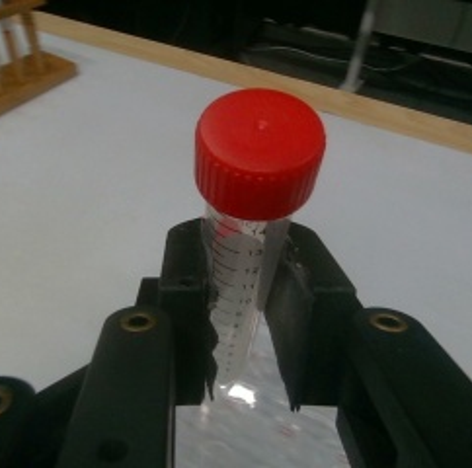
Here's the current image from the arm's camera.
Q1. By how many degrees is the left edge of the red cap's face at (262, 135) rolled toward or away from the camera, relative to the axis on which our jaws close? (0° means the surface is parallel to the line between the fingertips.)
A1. 1° away.

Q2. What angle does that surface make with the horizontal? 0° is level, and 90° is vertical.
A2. 7°.

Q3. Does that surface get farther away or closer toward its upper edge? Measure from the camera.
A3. Farther away.

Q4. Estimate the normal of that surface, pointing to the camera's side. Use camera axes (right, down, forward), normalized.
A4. x=0.07, y=-0.60, z=-0.80

